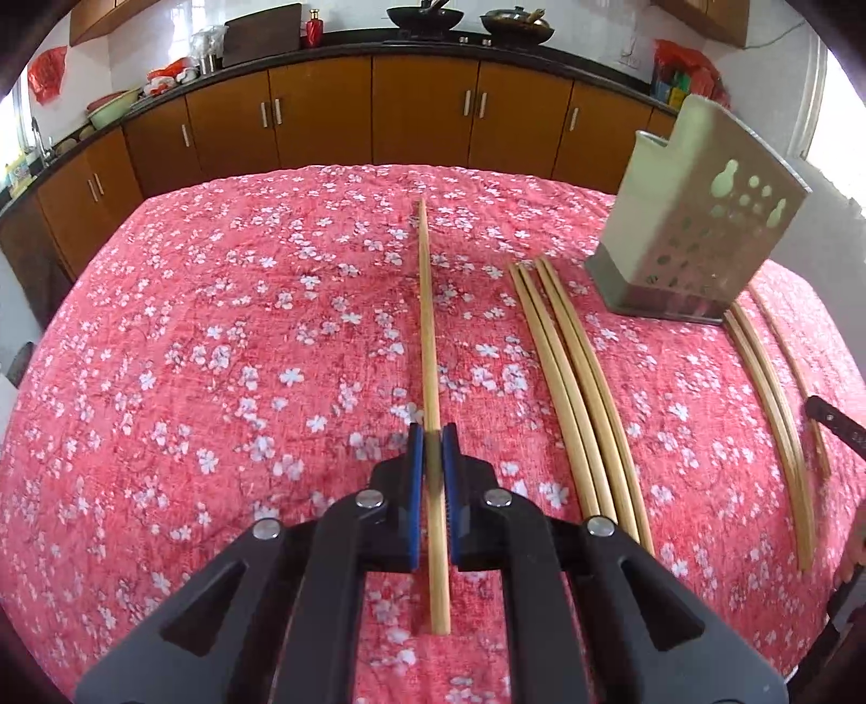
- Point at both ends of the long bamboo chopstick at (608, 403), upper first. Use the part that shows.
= (543, 256) and (649, 556)
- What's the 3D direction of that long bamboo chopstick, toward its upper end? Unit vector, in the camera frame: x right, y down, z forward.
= x=-0.10, y=-0.80, z=0.59
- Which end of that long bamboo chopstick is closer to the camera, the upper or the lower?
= Lower
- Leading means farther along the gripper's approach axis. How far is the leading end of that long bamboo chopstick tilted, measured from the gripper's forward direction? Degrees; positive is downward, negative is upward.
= -39
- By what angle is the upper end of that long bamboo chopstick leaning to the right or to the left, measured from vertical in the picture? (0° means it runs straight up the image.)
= Left by 20°
